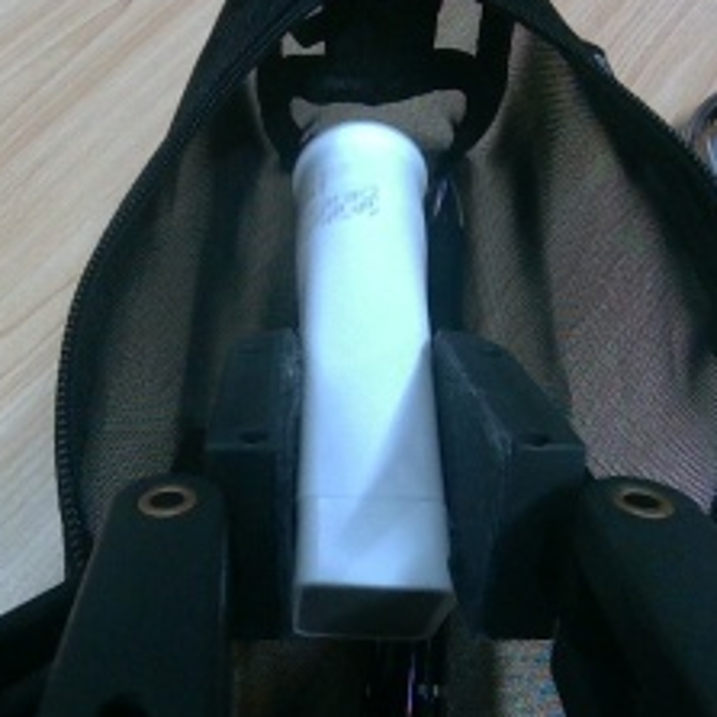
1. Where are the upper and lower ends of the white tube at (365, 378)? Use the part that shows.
(357, 123) and (373, 635)
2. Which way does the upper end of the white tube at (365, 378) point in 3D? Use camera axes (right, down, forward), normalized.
(-0.02, -0.88, 0.47)
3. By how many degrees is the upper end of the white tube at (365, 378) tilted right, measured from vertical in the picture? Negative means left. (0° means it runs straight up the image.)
-2
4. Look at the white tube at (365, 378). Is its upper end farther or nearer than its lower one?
Farther
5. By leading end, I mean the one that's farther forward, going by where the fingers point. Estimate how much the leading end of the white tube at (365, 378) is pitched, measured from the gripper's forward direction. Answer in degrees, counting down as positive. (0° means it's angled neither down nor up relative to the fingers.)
-45
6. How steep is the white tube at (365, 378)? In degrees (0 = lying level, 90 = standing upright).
4 degrees
